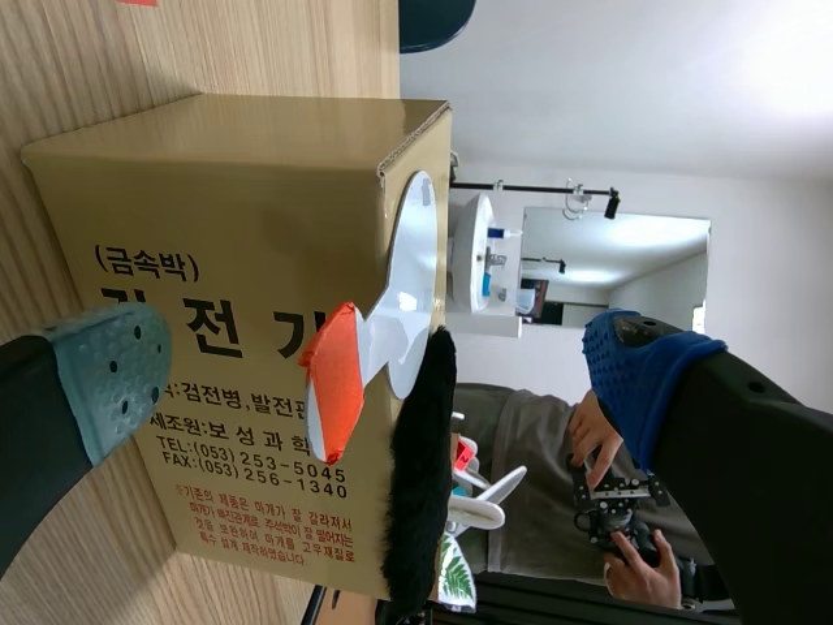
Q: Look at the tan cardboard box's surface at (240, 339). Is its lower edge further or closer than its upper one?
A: Further.
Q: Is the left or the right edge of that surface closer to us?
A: Right.
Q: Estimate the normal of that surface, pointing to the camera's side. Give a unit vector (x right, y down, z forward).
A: (-0.23, 0.50, -0.83)
